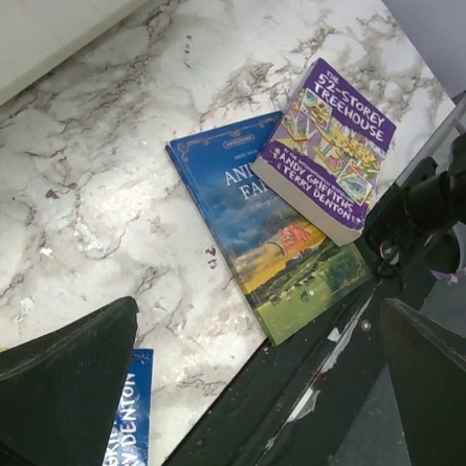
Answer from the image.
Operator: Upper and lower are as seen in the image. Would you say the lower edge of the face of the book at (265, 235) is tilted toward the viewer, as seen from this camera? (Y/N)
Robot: Y
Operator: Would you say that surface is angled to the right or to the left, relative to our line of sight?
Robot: right
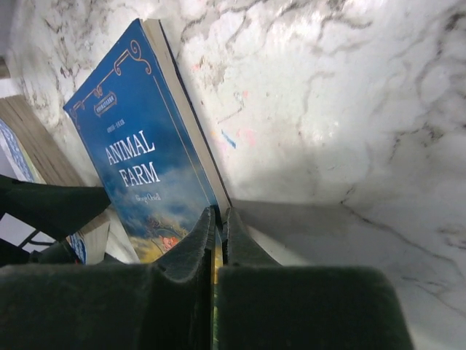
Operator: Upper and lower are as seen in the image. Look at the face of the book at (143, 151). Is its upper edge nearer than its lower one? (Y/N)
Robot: Y
